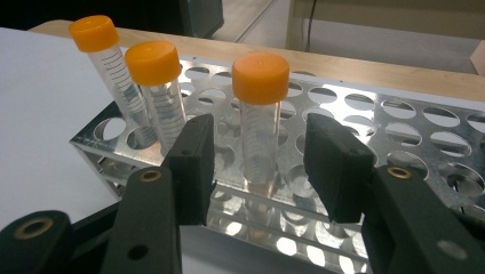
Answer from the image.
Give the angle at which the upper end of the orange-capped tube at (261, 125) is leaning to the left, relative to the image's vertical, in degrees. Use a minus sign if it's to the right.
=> -1
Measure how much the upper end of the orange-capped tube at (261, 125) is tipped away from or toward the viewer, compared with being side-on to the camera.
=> 46° toward the viewer
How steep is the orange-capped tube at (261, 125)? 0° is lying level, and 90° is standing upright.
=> 87°
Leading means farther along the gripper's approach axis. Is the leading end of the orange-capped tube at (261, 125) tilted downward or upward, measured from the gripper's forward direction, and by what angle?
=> 64° downward
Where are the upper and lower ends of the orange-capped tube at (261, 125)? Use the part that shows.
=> (262, 53) and (259, 195)
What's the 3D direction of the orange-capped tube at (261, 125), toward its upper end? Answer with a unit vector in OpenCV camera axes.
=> x=-0.04, y=-0.72, z=-0.70
